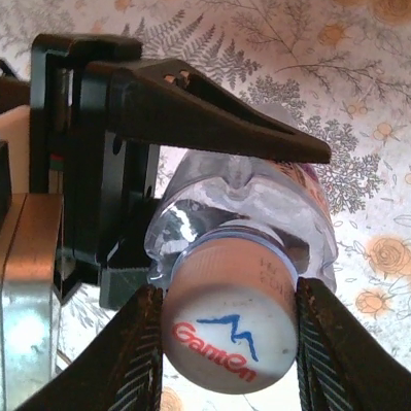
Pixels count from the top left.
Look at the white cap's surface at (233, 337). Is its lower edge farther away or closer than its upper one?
farther away
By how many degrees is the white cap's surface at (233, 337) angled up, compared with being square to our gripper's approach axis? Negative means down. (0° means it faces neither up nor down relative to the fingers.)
13
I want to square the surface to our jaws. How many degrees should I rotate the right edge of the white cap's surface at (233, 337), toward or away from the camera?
turn it away from the camera by 3 degrees
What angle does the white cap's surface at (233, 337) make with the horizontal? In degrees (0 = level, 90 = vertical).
25 degrees
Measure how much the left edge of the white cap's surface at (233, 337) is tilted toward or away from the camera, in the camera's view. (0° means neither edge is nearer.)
away by 3 degrees
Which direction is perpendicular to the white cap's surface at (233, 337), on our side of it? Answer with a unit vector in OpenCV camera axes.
(-0.10, 0.34, -0.94)
